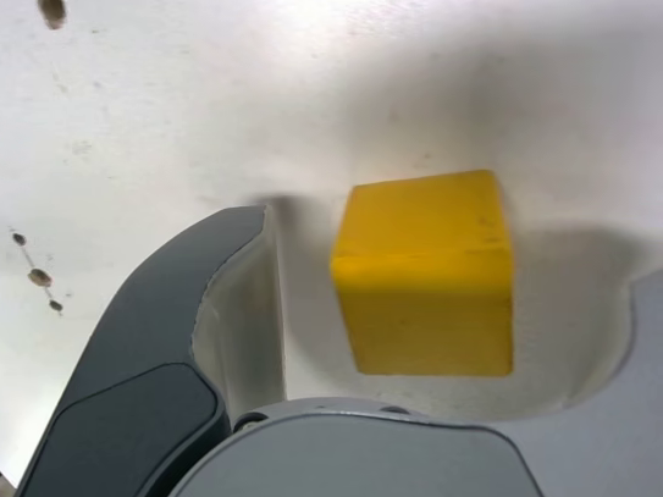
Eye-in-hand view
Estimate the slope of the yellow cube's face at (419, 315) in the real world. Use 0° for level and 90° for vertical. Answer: 3 degrees
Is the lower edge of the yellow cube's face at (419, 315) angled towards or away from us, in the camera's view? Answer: Away from us
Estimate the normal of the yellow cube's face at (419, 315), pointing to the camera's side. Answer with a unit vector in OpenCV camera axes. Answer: x=-0.17, y=0.50, z=-0.85
